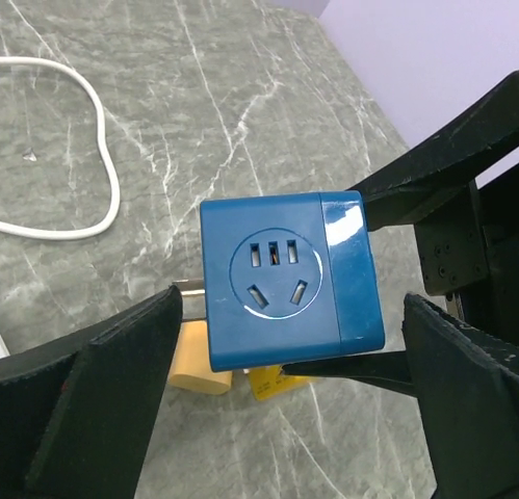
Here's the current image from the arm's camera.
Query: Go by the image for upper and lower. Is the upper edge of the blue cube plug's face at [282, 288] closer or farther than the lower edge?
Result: farther
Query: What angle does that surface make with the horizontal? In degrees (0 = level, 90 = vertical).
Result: 35 degrees
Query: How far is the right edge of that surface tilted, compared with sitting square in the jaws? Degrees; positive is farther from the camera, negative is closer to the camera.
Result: 6
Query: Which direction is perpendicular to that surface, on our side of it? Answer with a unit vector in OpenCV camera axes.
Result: x=-0.02, y=-0.27, z=-0.96
